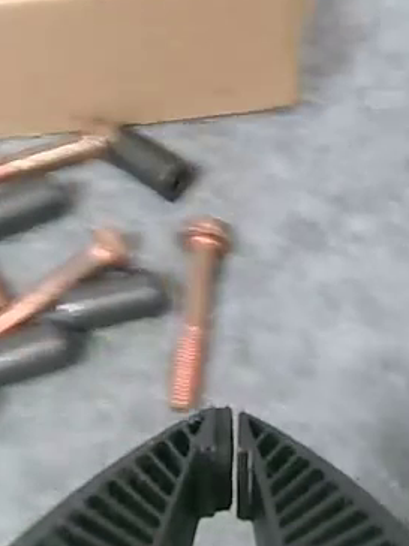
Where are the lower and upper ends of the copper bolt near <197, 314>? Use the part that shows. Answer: <182, 411> and <211, 217>
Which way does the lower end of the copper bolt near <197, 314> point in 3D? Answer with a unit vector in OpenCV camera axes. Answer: [-0.14, 0.89, -0.44]
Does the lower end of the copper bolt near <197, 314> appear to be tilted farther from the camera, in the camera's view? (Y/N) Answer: N
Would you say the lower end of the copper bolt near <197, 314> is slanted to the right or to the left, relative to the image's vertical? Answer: to the left
